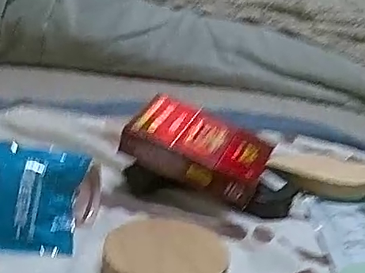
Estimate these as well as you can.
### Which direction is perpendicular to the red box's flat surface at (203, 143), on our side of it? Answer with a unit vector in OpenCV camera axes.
x=0.26, y=-0.76, z=-0.59

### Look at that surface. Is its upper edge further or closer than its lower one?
further

